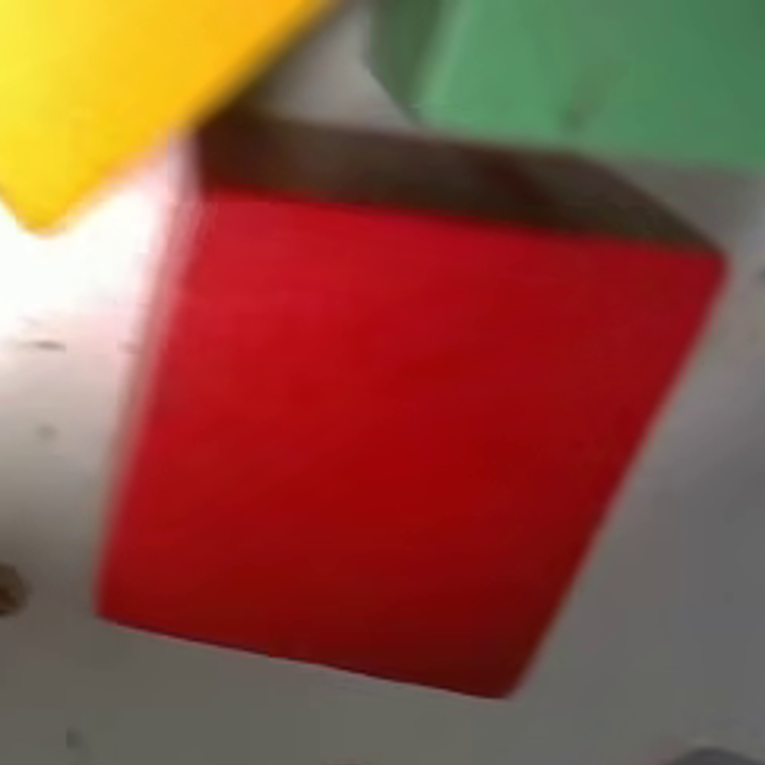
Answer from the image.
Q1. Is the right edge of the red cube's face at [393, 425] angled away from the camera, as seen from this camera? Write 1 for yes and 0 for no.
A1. 1

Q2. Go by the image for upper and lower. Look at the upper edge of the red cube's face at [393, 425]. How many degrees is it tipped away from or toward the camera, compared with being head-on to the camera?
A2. 20° toward.

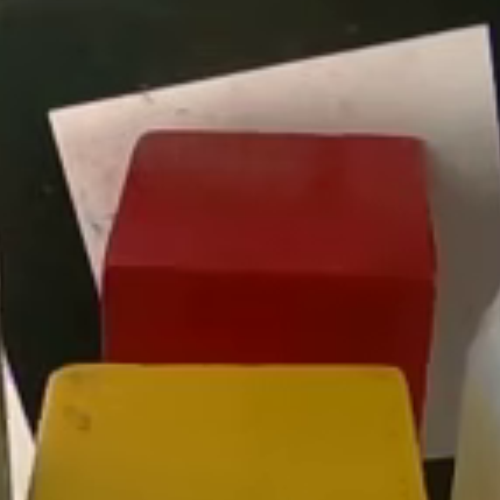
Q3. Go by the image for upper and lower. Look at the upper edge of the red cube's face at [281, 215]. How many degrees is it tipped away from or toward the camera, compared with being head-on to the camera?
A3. 62° away.

